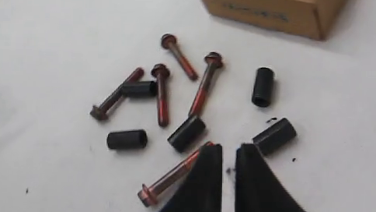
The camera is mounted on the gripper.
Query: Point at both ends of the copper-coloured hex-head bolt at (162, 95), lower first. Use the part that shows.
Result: (163, 126) and (160, 64)
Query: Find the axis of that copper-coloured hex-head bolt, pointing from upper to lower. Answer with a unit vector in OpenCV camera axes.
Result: (0.09, 0.79, -0.60)
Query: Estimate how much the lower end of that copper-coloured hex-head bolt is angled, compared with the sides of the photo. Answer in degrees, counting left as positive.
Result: -3
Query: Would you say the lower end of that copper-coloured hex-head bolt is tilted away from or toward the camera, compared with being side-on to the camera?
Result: toward
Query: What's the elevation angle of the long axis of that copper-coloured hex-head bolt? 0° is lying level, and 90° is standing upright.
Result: 1°
